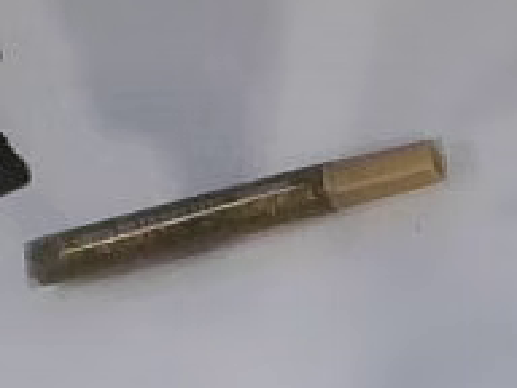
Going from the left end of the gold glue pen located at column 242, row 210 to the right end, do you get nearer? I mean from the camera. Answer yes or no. yes
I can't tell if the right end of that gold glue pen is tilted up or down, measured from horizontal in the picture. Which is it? up
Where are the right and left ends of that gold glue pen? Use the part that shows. column 443, row 156 and column 27, row 268
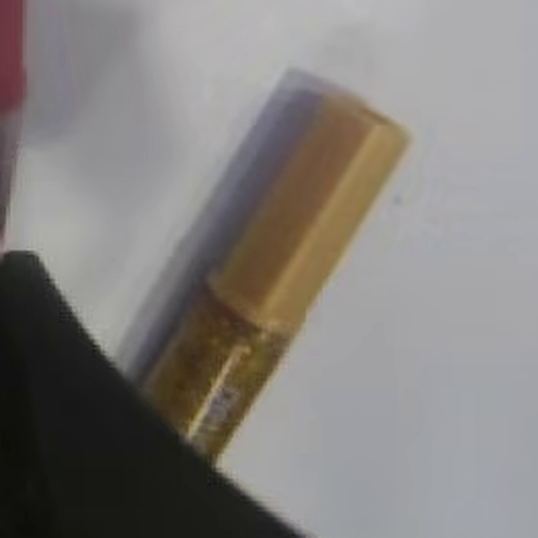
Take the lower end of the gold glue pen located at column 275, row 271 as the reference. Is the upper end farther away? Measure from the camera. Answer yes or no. no
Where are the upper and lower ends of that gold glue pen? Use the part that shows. column 376, row 110 and column 174, row 433
